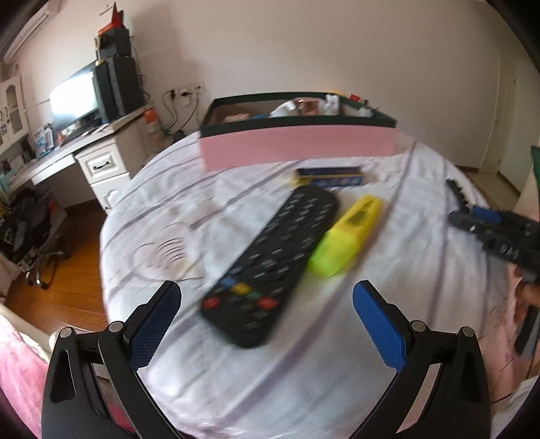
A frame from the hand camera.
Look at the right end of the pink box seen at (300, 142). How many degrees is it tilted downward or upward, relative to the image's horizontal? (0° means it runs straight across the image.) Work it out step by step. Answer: Ends: right (398, 140); left (201, 157)
Result: Up by 5 degrees.
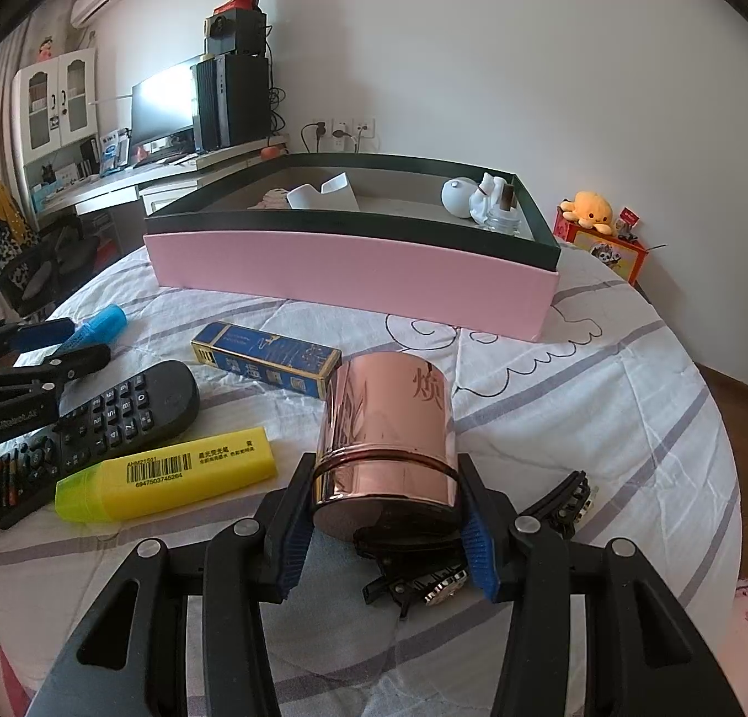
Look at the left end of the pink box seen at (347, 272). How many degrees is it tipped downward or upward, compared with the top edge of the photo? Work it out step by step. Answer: Ends: left (142, 257); right (552, 312)
Result: Up by 8 degrees.
